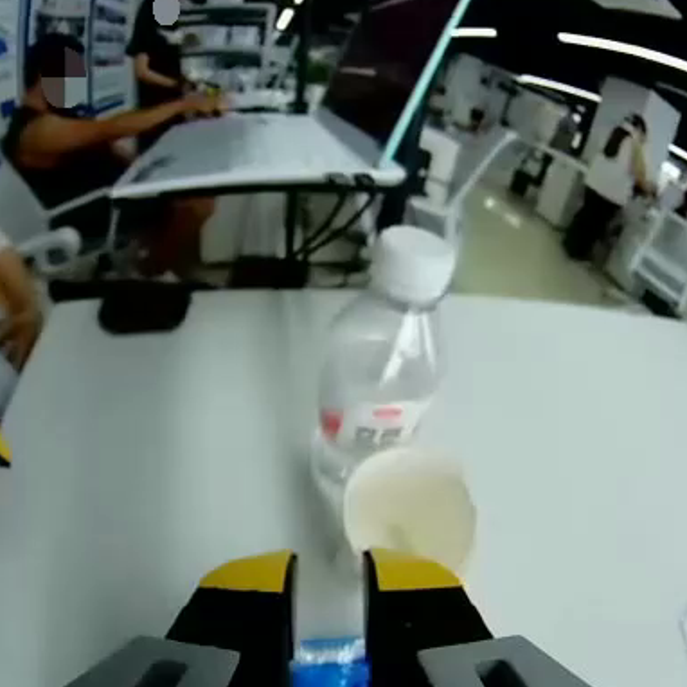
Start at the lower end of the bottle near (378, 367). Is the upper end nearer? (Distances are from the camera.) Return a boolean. true
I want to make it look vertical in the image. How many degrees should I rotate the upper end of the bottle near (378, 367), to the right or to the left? turn it 20° to the left
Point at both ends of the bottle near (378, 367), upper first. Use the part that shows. (425, 231) and (326, 503)
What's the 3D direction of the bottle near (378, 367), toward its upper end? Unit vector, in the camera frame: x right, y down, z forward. (0.24, -0.84, -0.49)
